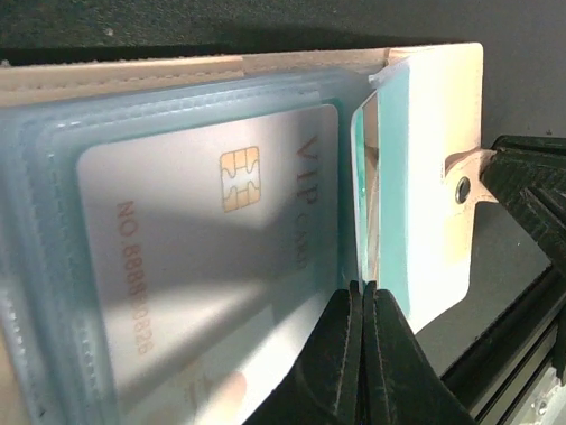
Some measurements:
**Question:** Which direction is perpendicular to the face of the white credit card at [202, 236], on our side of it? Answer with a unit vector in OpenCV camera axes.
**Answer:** (0.66, 0.27, -0.71)

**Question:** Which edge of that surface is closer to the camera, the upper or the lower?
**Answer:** Upper

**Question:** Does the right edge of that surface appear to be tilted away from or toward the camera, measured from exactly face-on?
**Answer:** Away

